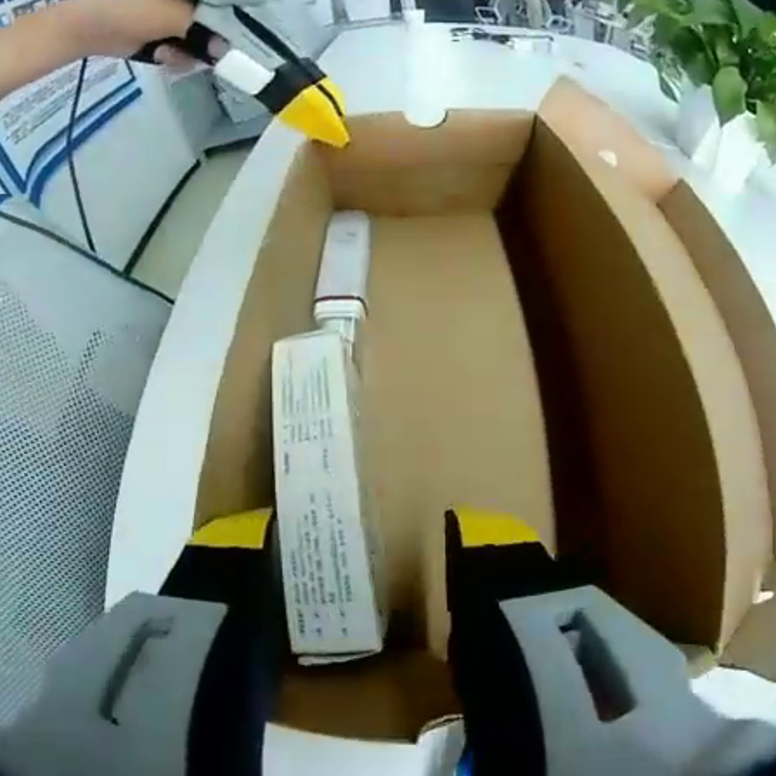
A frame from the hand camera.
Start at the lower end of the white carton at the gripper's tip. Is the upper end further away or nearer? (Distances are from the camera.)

further away

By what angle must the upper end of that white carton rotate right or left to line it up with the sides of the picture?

turn it 7 degrees right

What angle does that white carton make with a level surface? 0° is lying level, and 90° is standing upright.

2 degrees

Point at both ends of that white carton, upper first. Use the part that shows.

x=306, y=332 and x=347, y=661

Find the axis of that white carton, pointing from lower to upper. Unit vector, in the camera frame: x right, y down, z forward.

[-0.19, -0.85, 0.48]

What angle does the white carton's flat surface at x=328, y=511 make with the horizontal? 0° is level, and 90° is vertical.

5 degrees

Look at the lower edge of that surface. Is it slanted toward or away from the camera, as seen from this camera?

toward

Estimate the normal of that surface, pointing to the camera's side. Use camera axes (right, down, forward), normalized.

[-0.02, -0.49, -0.87]

